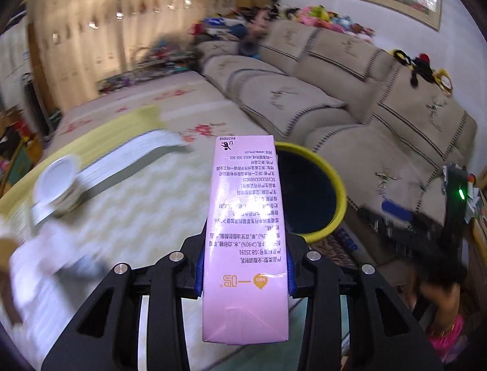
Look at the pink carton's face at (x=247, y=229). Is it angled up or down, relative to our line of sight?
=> up
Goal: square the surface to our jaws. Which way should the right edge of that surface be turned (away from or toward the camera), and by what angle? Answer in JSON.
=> {"turn": "away", "degrees": 3}
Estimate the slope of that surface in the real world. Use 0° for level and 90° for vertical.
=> 10 degrees
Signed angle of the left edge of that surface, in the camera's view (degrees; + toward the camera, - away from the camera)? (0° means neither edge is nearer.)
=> 0
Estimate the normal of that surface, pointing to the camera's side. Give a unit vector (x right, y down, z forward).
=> [-0.03, -0.51, -0.86]
